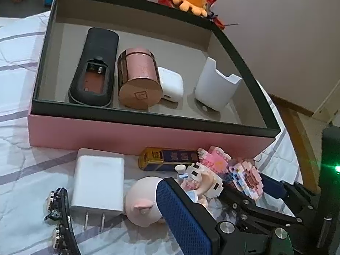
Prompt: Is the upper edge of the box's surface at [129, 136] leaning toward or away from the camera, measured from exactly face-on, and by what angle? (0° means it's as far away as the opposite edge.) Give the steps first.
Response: Normal (right, down, forward): (0.24, 0.79, -0.56)
Result: 55° toward.

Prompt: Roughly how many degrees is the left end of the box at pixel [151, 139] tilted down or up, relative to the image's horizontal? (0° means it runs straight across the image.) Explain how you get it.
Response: Ends: left [26, 130]; right [272, 143]
Result: 3° up.

